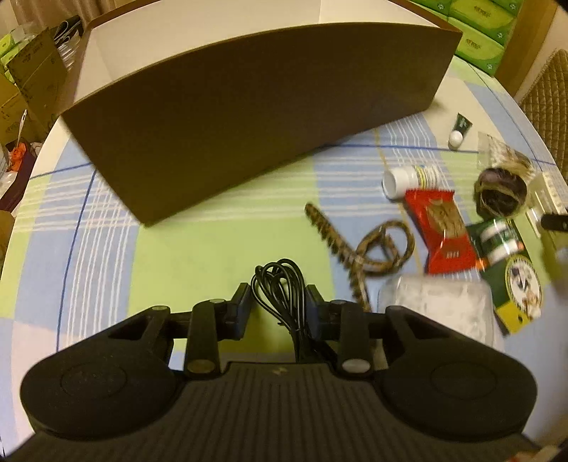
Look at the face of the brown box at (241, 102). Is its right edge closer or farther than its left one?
farther
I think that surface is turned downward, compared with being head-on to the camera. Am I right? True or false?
true
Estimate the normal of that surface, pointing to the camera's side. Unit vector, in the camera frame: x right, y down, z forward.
[0.50, 0.79, -0.36]
